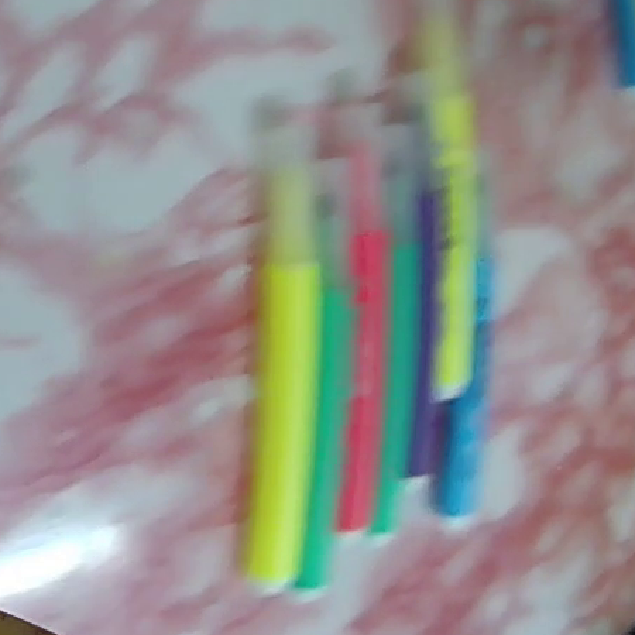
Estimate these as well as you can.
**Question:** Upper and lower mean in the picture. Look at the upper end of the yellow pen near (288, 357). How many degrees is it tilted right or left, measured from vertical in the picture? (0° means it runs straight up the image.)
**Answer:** 2° right

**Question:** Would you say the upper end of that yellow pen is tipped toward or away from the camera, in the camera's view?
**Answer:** toward

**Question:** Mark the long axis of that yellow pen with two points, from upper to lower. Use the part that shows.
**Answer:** (284, 124) and (271, 586)

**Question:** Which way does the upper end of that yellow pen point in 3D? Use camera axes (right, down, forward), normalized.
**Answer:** x=-0.01, y=-0.99, z=-0.15

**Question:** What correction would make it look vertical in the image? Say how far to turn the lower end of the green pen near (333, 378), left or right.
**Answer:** turn it 3° right

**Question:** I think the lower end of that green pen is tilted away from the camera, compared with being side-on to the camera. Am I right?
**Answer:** yes

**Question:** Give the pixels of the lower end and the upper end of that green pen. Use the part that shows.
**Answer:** (314, 590) and (333, 162)

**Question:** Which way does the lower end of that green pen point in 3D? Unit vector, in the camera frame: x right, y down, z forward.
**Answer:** x=0.01, y=0.99, z=0.16

